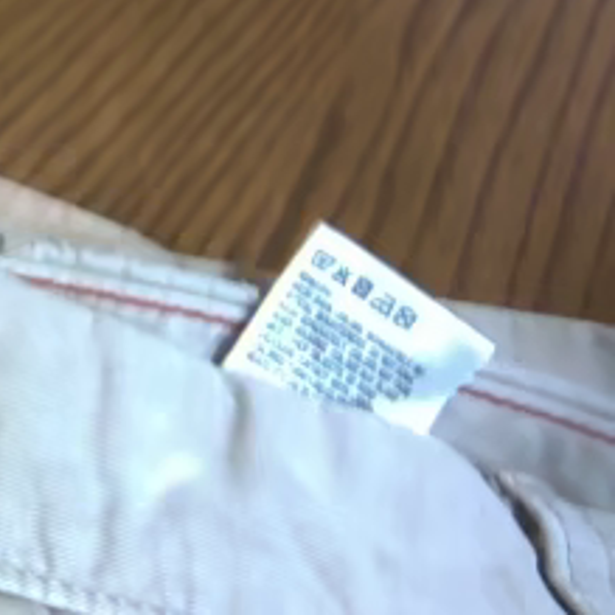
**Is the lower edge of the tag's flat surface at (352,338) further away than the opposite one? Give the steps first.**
Normal (right, down, forward): [0.47, 0.38, -0.80]
Result: Yes.

